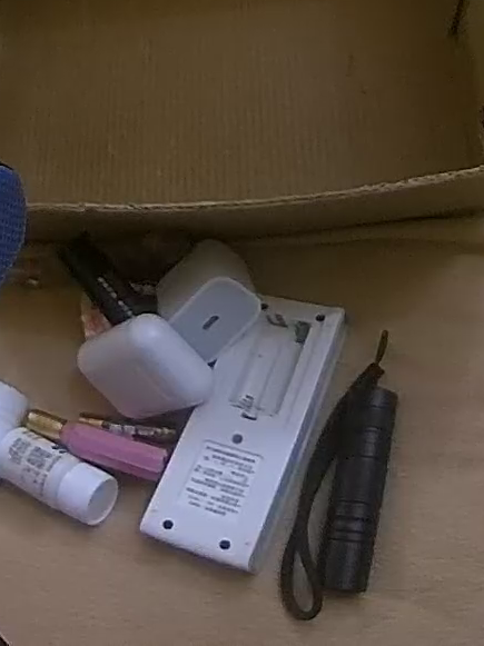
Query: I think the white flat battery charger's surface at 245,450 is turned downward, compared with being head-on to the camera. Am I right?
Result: No
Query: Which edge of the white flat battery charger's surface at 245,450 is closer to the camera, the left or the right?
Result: Right
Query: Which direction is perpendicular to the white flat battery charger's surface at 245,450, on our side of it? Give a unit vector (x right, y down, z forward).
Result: x=-0.20, y=-0.47, z=-0.86
